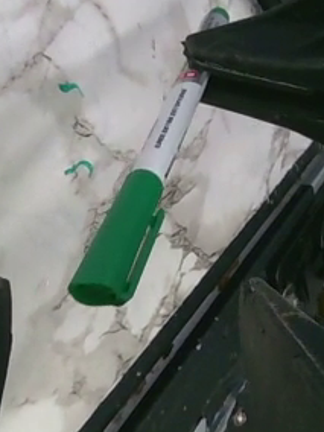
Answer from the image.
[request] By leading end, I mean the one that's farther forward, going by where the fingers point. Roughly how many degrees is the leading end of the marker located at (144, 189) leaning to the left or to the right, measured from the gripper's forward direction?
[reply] 16° right.
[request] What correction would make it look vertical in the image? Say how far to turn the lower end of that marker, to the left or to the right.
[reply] Turn it 22° right.
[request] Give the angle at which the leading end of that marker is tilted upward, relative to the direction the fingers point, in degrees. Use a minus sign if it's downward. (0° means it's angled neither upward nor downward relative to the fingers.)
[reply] -3
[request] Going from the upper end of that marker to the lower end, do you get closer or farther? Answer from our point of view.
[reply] Closer.
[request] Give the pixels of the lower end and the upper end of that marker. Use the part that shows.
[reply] (95, 309) and (194, 67)
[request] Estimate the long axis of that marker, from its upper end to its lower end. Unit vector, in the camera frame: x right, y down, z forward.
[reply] x=-0.26, y=0.70, z=-0.67
